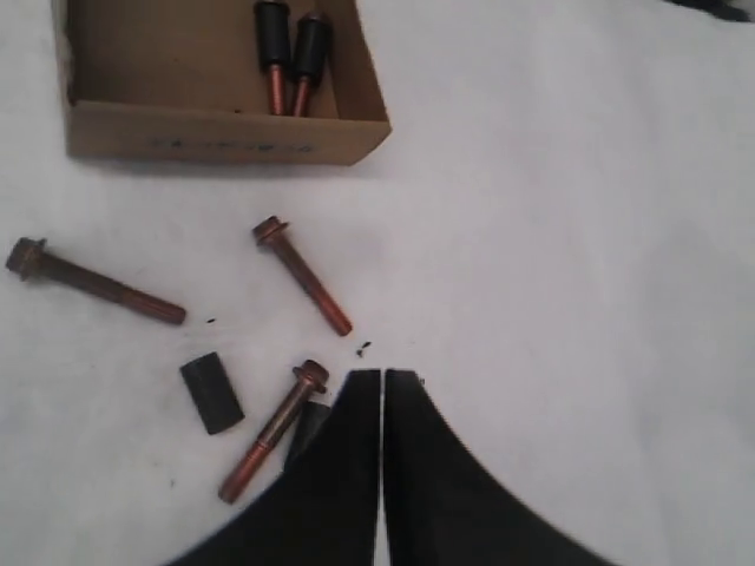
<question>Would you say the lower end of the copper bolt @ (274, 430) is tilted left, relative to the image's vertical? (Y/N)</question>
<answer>Y</answer>
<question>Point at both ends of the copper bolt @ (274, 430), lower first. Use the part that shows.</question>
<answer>(224, 501) and (320, 365)</answer>
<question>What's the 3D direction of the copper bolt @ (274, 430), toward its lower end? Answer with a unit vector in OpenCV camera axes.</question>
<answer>[-0.54, 0.75, -0.37]</answer>
